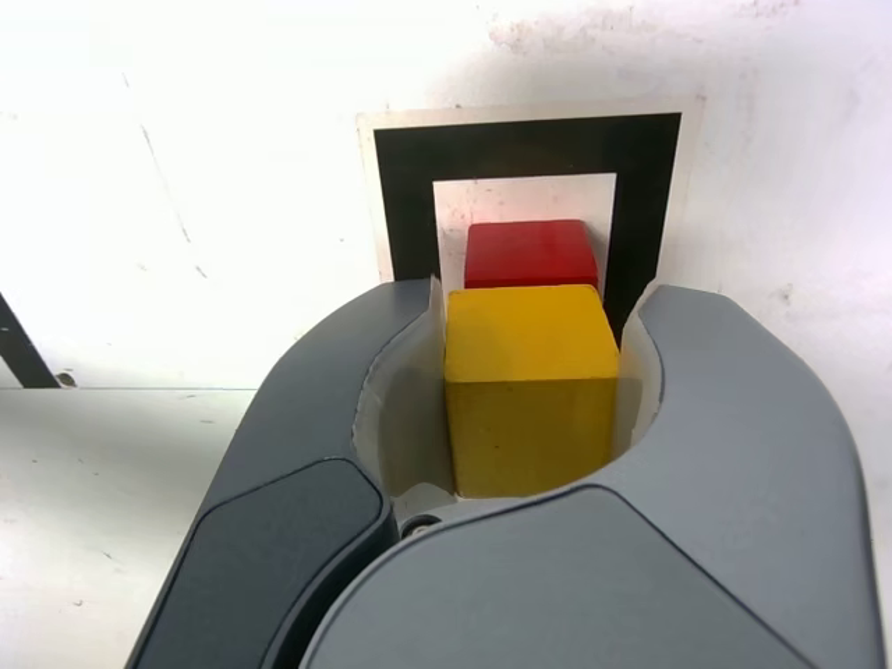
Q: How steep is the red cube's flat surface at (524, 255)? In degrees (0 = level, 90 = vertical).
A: 87 degrees
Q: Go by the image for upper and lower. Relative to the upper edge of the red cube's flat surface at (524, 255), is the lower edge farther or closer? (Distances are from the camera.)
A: Closer
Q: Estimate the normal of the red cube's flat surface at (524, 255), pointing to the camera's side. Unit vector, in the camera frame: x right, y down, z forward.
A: (-0.09, -0.79, -0.60)
